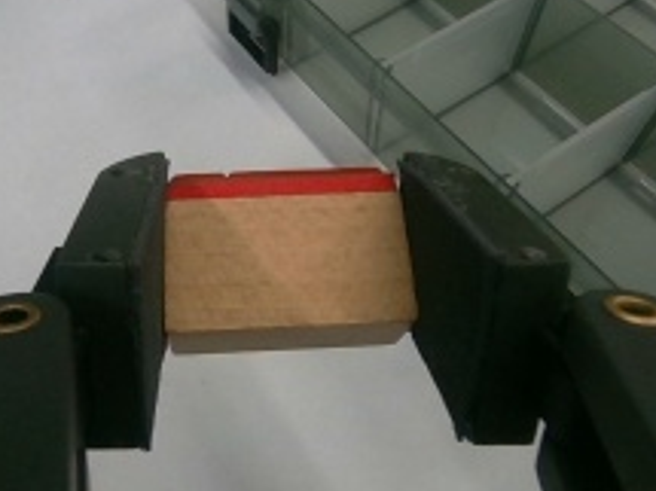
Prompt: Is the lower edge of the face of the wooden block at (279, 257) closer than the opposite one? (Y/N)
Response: Y

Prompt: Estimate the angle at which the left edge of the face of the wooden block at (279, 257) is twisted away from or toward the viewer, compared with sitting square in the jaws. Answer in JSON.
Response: {"direction": "none", "degrees": 0}

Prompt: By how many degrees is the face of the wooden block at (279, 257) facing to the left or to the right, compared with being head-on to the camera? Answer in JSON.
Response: {"direction": "right", "degrees": 4}

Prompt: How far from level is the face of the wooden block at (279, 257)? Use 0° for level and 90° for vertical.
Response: 11 degrees

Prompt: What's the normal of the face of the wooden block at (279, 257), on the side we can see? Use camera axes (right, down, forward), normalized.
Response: [0.13, -0.31, -0.94]

